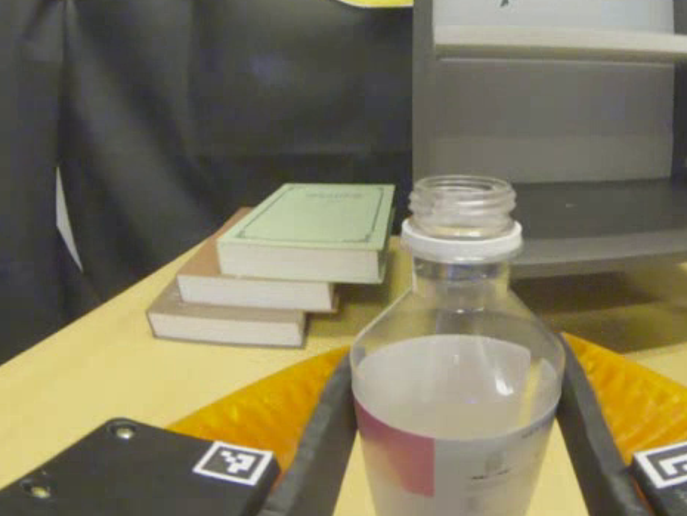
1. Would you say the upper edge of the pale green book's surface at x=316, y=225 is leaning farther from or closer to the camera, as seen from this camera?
farther from the camera
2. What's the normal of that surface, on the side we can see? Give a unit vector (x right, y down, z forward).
[-0.05, -0.91, -0.41]
